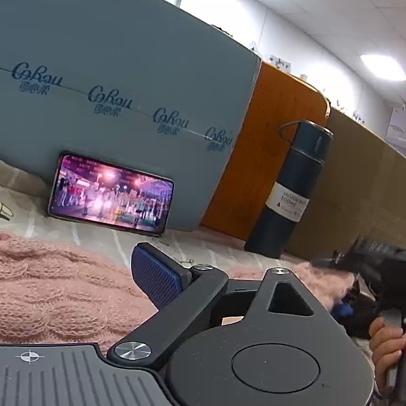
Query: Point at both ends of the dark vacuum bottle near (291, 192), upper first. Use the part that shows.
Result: (318, 124) and (258, 258)
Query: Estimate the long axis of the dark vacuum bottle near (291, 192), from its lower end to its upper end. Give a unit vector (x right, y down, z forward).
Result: x=0.41, y=-0.88, z=-0.22
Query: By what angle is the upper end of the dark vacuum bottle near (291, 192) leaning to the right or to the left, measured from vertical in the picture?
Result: right by 24°
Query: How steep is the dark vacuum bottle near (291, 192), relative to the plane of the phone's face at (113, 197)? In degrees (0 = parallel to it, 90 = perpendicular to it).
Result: 25°
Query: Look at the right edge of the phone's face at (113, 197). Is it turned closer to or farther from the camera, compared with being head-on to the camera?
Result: farther
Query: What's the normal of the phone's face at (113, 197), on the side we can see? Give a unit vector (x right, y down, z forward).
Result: x=0.69, y=0.02, z=-0.73
